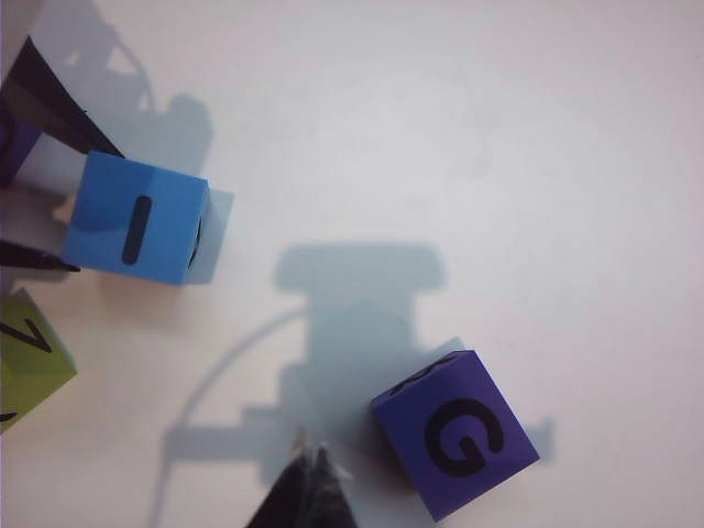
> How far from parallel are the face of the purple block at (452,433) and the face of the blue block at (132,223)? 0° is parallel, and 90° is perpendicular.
17 degrees
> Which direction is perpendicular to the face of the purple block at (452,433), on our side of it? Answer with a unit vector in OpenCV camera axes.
[-0.03, -0.19, -0.98]
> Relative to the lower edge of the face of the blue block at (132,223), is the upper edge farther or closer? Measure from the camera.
farther
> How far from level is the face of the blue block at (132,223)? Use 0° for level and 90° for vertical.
17 degrees
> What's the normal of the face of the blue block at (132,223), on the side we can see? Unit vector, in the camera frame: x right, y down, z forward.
[0.24, -0.07, -0.97]
